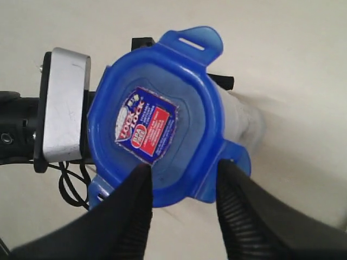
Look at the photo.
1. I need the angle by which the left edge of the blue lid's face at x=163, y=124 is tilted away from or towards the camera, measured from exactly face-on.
30 deg away from the camera
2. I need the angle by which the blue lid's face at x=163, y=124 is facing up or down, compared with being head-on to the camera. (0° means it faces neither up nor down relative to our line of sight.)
4 deg down
